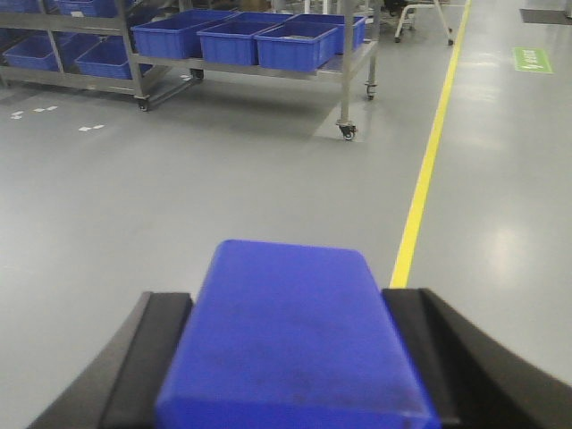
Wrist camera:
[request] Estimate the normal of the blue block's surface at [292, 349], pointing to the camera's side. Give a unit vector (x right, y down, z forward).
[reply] x=0.00, y=-0.92, z=-0.39
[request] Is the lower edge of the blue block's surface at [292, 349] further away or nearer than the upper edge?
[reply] Nearer
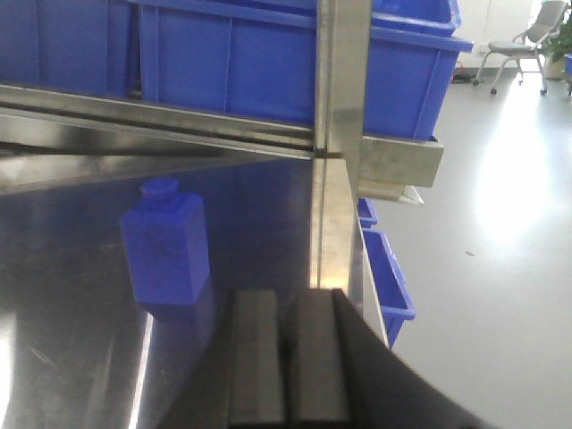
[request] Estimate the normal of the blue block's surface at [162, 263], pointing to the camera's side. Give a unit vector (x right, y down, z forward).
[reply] x=-0.12, y=0.49, z=-0.87
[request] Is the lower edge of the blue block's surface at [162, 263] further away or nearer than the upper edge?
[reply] Further away
